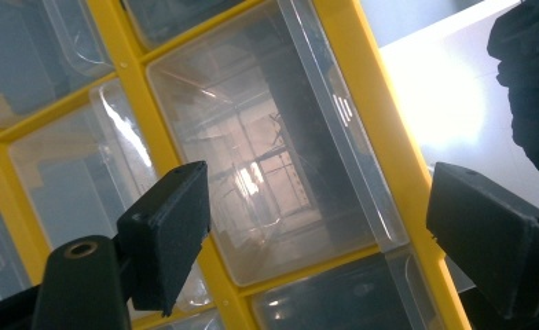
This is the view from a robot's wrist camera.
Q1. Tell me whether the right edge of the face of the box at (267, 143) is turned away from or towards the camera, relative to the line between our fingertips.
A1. towards

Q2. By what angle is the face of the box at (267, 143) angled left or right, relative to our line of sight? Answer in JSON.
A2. {"direction": "left", "degrees": 13}

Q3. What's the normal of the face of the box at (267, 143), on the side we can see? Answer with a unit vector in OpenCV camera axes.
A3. x=-0.22, y=0.08, z=-0.97

